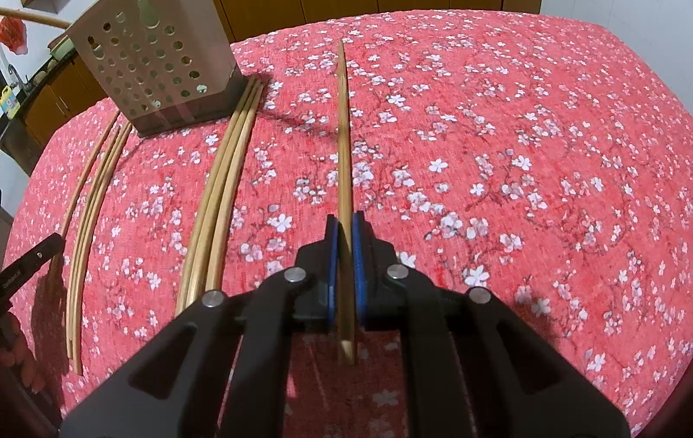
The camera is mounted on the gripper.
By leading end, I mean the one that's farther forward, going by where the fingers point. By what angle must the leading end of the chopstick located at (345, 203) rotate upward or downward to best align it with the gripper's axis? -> turn it downward by 34 degrees
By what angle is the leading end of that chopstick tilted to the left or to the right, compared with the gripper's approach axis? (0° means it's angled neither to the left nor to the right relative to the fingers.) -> to the left by 1 degree
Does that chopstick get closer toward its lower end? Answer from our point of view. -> yes
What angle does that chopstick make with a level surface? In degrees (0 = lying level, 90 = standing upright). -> 1 degree
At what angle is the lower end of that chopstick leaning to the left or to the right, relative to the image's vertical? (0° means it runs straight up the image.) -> to the right by 1 degree
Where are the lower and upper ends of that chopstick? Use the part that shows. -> (347, 364) and (342, 40)
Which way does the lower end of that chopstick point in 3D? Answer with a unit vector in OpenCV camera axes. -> (0.02, 0.89, -0.46)
